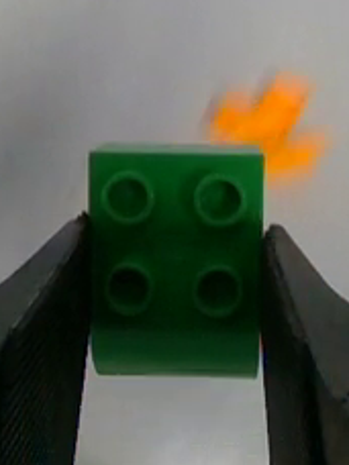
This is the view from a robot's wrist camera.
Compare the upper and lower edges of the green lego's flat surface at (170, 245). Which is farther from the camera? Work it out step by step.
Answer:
Normal (right, down, forward): [-0.10, 0.14, -0.99]
Result: the lower edge
